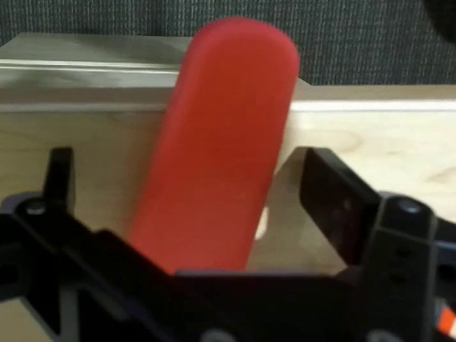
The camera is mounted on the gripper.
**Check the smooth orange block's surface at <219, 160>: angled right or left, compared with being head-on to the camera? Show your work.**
Normal (right, down, forward): [0.19, 0.42, -0.89]
Result: Right

